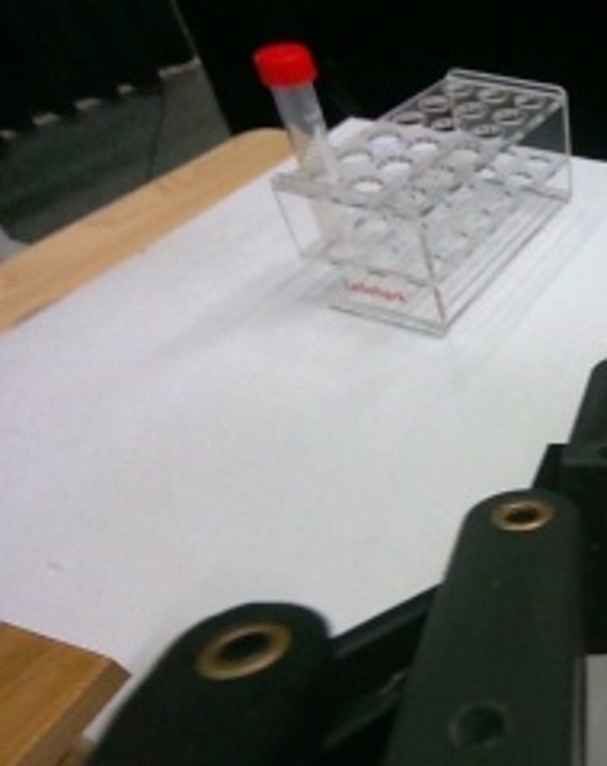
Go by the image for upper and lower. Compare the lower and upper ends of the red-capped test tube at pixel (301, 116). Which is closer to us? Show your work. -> Ends: lower (324, 182); upper (277, 44)
Axis, upper to lower (right, down, forward): (0.29, 0.67, 0.68)
Result: upper
